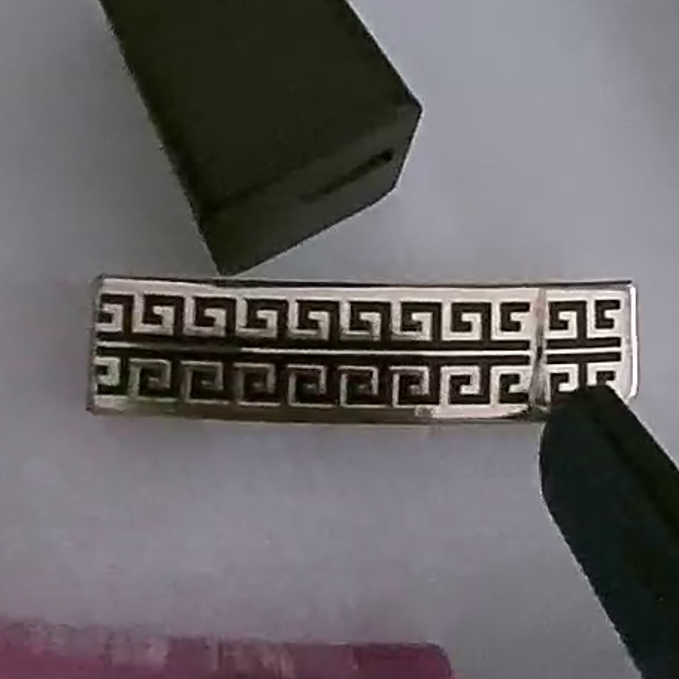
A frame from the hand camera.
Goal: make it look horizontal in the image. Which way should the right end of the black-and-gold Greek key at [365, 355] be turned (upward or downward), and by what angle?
0°

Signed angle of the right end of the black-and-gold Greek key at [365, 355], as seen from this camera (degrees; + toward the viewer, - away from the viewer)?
-5

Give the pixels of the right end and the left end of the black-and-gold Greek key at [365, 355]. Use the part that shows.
[639, 349] and [88, 347]

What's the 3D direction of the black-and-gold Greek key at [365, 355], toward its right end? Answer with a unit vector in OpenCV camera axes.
(1.00, 0.02, 0.05)

